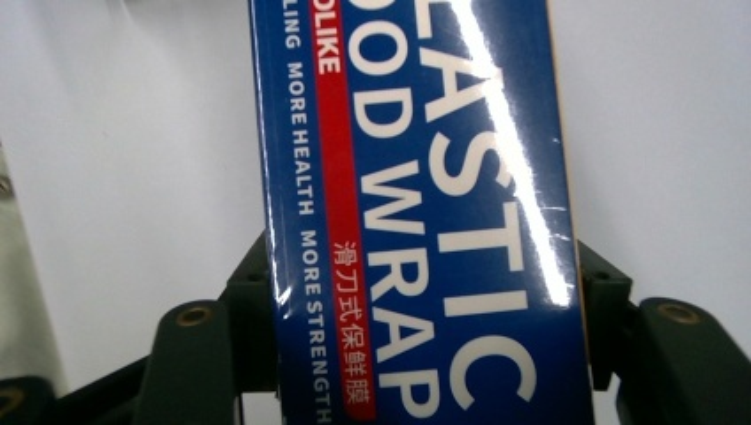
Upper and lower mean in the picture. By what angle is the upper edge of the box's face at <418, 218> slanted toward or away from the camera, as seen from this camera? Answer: 1 degree away from the camera.
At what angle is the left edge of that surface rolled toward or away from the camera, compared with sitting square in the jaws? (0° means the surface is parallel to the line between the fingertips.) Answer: 0 degrees.
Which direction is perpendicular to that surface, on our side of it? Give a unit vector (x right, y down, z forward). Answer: x=0.00, y=-0.03, z=-1.00
